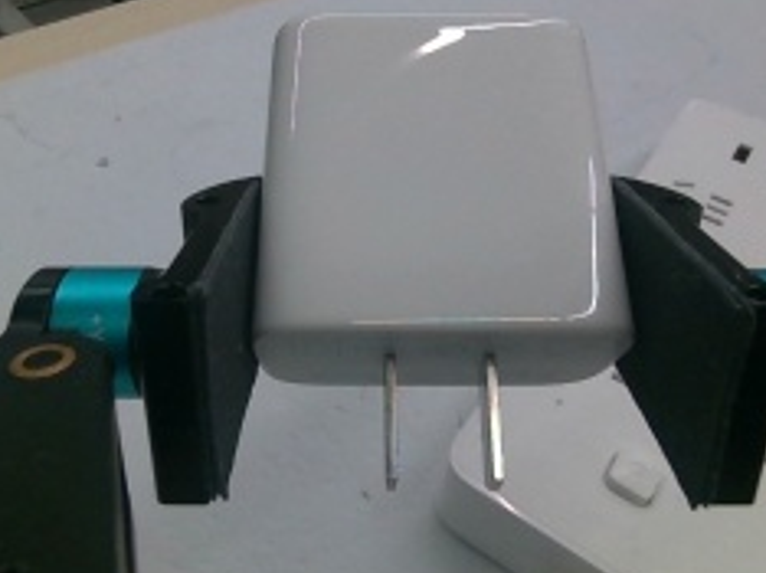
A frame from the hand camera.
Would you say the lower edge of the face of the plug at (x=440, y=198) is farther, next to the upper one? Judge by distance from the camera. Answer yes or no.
no
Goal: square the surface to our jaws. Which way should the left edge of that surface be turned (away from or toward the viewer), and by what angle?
turn it 1 degree toward the viewer
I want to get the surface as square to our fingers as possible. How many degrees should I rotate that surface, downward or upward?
turn it 45 degrees downward
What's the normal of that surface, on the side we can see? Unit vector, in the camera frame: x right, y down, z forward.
x=0.00, y=-0.39, z=-0.92
